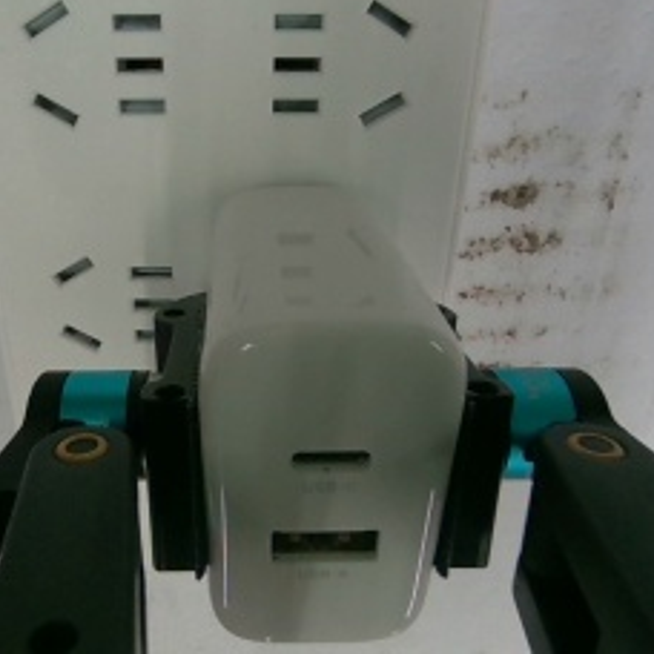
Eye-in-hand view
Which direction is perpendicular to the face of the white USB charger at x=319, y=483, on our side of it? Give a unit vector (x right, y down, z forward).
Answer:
[0.15, 0.42, -0.89]
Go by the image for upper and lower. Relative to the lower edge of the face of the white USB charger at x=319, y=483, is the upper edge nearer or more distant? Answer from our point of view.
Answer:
nearer
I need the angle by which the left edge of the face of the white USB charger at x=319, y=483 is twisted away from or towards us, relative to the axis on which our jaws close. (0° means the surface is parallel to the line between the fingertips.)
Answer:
towards us by 1°
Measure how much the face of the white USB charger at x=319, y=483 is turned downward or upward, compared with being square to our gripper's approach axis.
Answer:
downward by 6°
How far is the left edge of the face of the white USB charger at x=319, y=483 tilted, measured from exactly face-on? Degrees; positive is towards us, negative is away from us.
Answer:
10
